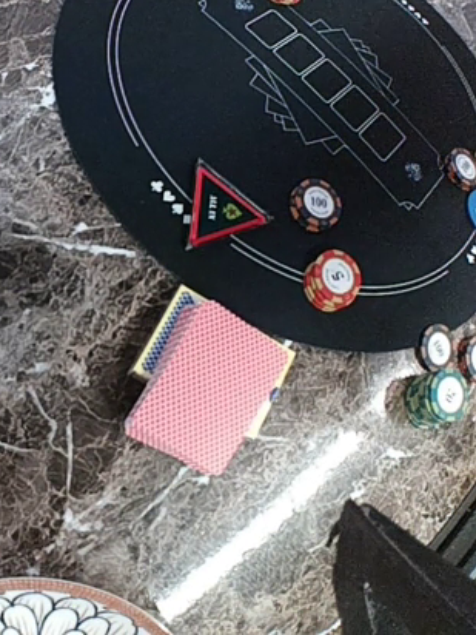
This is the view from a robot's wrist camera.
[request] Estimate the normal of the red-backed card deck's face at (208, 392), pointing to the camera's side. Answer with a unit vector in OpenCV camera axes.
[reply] [0.30, -0.18, -0.94]
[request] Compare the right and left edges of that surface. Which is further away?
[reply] The right edge.
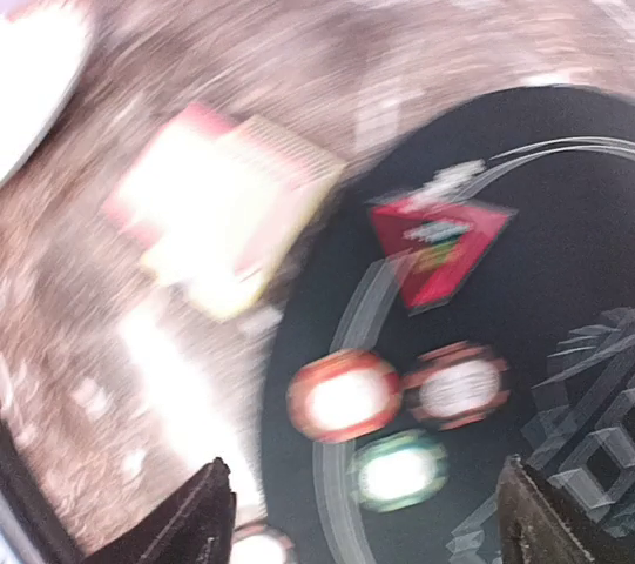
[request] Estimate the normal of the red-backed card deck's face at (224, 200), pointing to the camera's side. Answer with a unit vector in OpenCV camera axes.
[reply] [0.06, 0.05, -1.00]
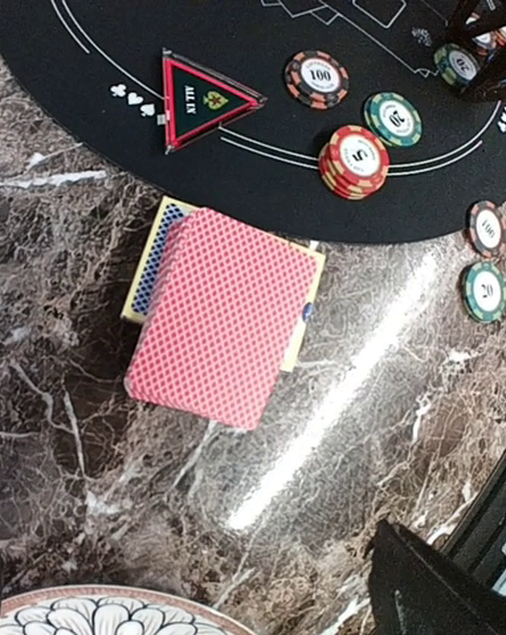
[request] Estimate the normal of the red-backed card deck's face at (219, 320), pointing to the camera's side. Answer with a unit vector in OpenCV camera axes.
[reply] [0.25, -0.06, -0.97]
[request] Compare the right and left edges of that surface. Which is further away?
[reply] The right edge.
